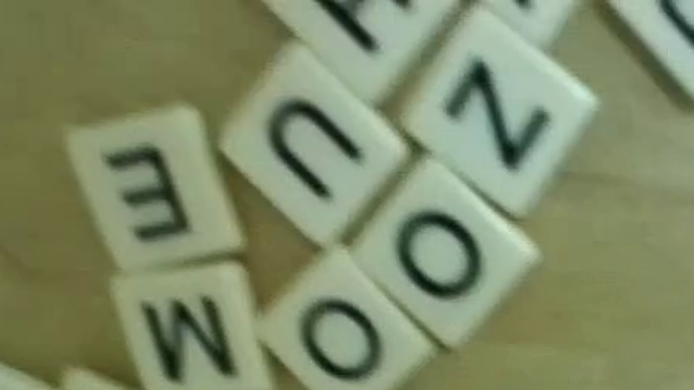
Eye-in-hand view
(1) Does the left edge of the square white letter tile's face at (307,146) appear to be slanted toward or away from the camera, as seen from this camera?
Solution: Away from the camera.
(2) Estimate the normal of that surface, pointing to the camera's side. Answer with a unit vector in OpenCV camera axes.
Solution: x=-0.32, y=0.12, z=-0.94
